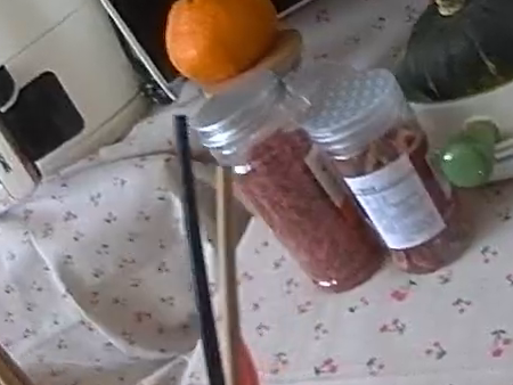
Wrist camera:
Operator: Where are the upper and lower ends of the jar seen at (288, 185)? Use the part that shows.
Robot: (218, 86) and (359, 284)
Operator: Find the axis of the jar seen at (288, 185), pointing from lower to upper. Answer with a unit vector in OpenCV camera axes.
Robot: x=-0.54, y=-0.72, z=-0.43
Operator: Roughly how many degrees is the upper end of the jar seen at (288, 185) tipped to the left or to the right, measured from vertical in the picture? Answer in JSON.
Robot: {"direction": "left", "degrees": 35}
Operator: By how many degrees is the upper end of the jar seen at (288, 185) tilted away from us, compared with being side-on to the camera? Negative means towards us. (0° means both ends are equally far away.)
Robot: -27
